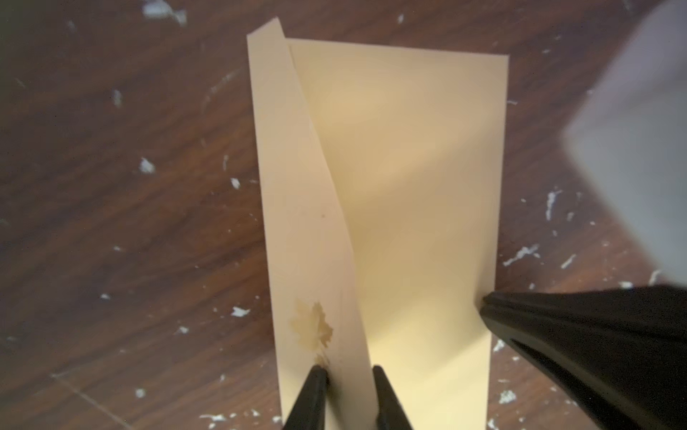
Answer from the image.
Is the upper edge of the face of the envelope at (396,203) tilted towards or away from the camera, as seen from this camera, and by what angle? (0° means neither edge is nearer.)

4 degrees towards

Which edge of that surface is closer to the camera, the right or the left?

Left

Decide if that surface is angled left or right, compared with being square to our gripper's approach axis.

Right

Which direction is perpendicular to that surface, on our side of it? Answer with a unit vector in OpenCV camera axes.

(0.16, 0.10, -0.98)

